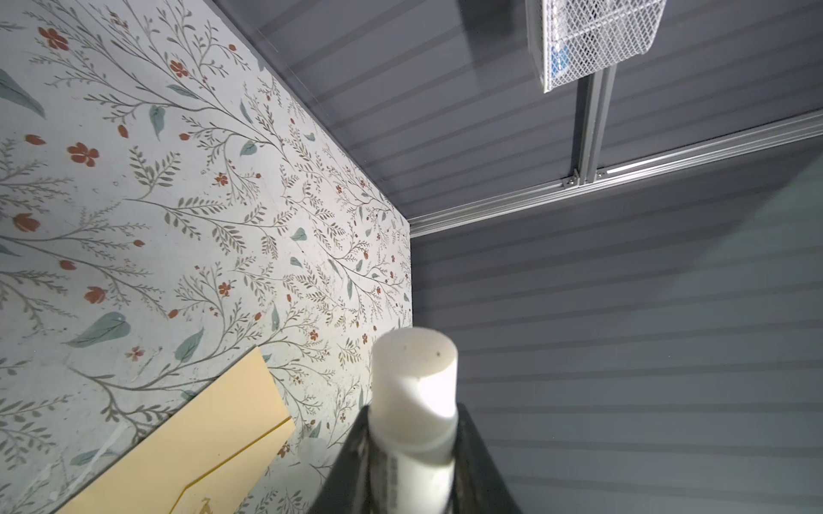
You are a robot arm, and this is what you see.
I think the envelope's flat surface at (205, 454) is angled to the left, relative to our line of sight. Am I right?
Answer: nope
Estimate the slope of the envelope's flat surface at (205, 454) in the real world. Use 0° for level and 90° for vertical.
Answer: 1°
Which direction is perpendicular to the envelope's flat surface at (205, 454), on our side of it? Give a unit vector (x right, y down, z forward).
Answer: [0.91, -0.19, -0.37]
